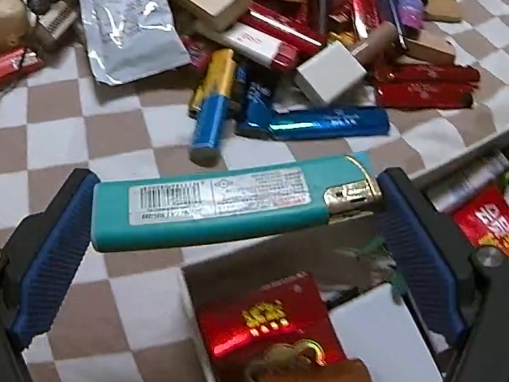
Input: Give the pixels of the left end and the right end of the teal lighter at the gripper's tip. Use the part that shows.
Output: (89, 224) and (378, 176)
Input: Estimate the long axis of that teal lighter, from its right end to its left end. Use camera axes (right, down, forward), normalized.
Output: [-0.97, 0.17, -0.16]
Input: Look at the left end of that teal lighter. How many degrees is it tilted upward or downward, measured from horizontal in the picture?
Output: 9 degrees down
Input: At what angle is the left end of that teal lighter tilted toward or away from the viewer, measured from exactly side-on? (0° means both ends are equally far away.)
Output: 7 degrees toward
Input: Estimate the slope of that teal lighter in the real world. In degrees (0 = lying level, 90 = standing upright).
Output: 1 degree
